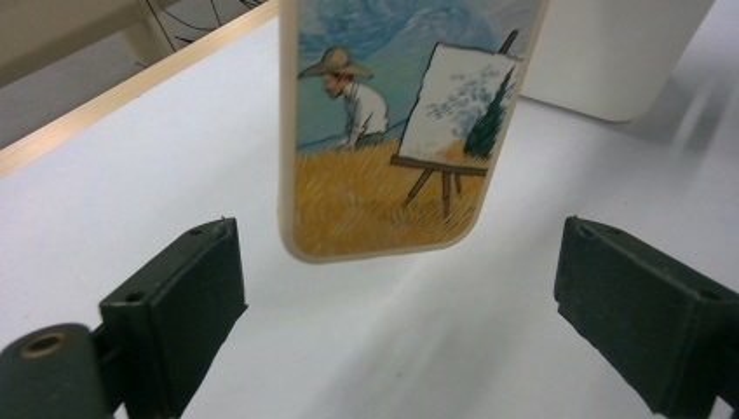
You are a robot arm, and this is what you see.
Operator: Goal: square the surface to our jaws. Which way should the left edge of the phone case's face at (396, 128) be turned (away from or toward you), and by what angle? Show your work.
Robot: Normal (right, down, forward): (0.32, 0.48, -0.81)
Line between the fingertips: (1.00, 0.00, 0.00)
Result: Turn it away from me by 19°
